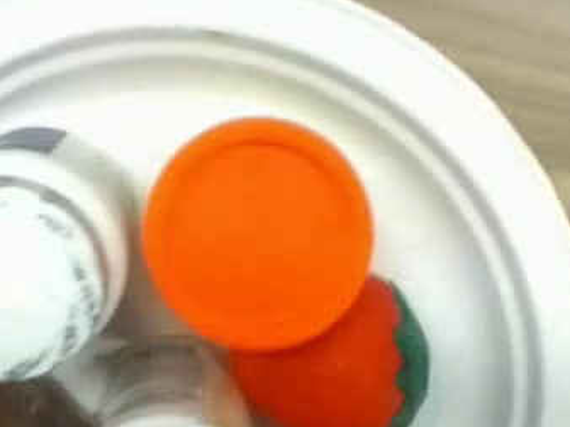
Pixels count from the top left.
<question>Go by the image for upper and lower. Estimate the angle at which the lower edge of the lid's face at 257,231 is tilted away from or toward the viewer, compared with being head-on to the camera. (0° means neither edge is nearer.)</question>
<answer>7 deg away from the viewer</answer>
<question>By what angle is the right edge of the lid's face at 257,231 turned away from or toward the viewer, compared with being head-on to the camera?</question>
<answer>2 deg toward the viewer</answer>
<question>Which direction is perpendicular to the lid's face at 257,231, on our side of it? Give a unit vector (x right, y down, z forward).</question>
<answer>x=-0.02, y=0.11, z=-0.99</answer>
